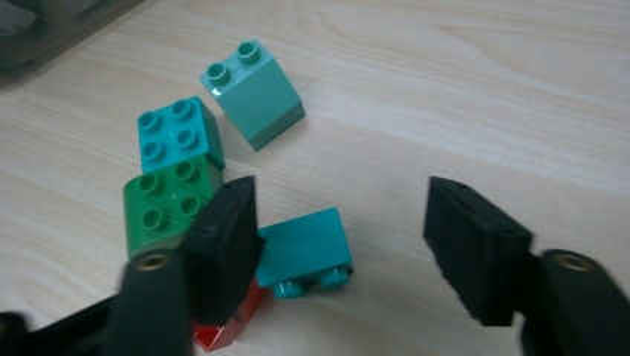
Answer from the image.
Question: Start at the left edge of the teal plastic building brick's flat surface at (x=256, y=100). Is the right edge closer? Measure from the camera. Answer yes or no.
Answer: no

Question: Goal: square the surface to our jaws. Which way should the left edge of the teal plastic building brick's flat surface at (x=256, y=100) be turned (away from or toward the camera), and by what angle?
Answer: turn it away from the camera by 19 deg

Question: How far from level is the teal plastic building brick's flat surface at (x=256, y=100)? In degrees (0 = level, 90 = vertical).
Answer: 47 deg

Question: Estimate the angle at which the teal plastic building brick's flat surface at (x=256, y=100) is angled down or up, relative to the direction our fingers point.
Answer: 0 deg

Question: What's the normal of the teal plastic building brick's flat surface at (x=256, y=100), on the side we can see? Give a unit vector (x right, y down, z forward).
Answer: x=0.32, y=0.29, z=-0.90

